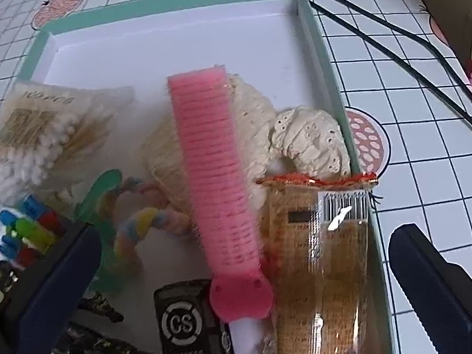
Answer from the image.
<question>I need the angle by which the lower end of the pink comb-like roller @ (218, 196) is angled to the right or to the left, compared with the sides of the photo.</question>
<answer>11 deg right</answer>
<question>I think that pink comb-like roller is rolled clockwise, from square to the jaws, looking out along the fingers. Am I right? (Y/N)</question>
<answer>N</answer>
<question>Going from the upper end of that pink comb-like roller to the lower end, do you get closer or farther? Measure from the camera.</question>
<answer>farther</answer>
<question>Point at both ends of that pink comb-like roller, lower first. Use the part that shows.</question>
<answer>(245, 321) and (195, 70)</answer>
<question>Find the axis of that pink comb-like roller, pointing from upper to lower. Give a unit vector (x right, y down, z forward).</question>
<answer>x=0.16, y=0.93, z=0.34</answer>
